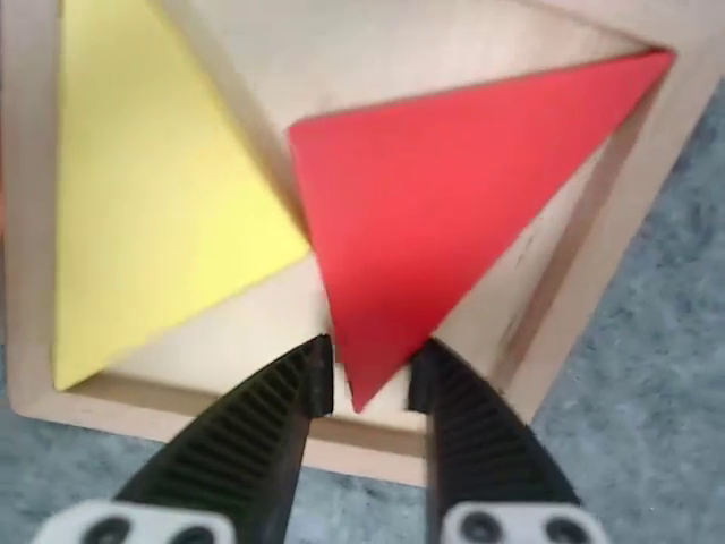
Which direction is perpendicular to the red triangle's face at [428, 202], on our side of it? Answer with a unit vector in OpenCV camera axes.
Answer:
[-0.01, 0.43, -0.90]
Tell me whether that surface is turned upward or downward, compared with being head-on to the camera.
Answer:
Down.
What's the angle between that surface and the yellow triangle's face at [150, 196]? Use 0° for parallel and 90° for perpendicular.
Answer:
0°.
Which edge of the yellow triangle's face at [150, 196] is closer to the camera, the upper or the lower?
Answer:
Upper.
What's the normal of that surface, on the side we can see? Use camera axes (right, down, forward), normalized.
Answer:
[-0.01, 0.44, -0.90]
